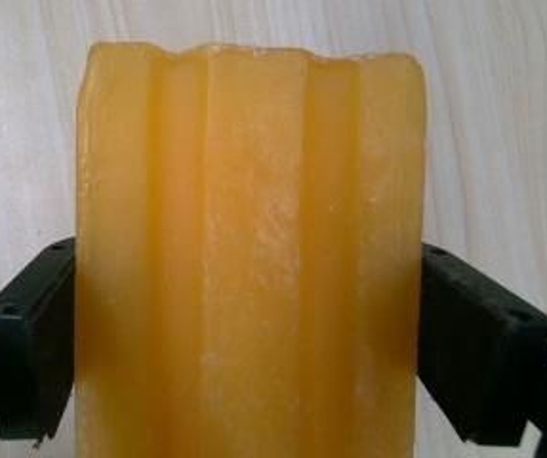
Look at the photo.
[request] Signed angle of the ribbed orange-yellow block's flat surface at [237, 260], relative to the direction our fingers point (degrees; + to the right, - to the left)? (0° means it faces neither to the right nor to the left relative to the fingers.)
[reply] -1
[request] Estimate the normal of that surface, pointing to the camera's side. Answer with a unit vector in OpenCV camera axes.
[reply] x=0.17, y=0.01, z=-0.98
